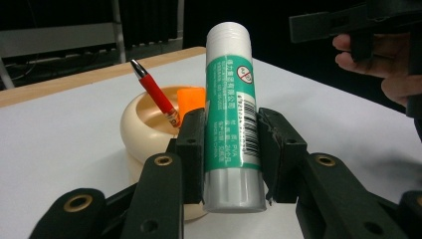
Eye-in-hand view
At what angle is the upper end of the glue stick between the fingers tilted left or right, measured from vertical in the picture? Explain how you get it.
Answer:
Ends: upper (226, 22); lower (233, 212)
Result: 2 deg left
